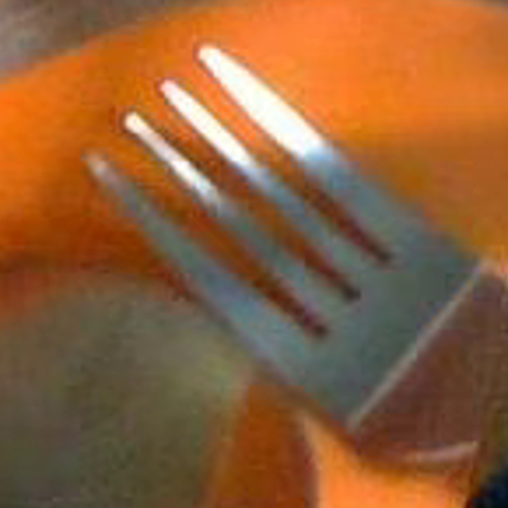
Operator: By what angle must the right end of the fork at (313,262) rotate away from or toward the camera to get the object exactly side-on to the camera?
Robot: turn it 23 degrees away from the camera
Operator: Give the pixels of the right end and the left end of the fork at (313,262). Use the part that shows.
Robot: (490,422) and (136,101)
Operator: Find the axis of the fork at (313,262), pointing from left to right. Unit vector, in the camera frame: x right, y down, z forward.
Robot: x=0.66, y=0.62, z=-0.42
